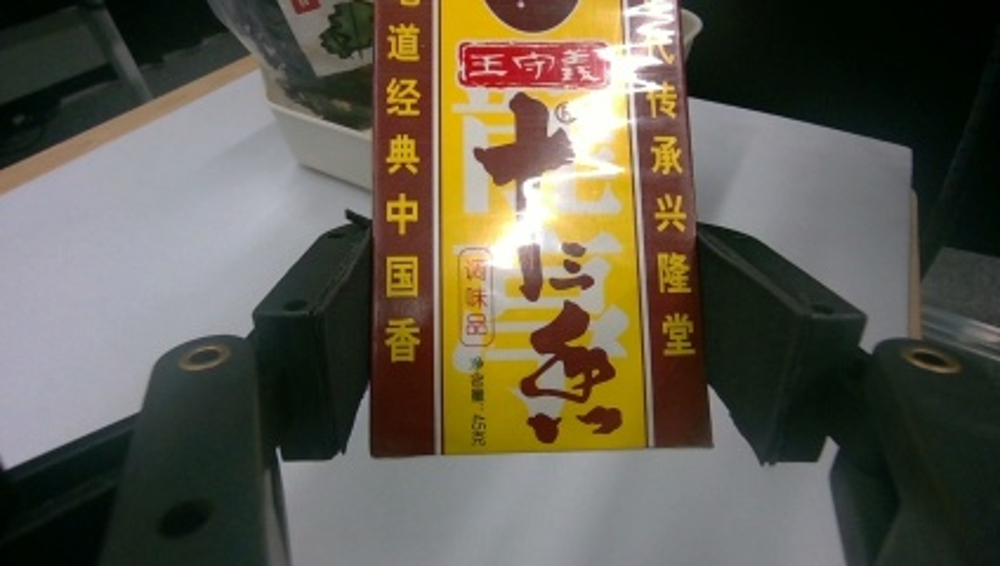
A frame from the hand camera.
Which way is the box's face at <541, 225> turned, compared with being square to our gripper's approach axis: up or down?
up
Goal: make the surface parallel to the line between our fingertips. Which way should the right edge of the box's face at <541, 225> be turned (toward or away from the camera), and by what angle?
turn it 2 deg toward the camera
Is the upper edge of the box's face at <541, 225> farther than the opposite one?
yes
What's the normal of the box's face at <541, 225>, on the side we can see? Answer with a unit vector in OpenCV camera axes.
[0.04, -0.15, -0.99]
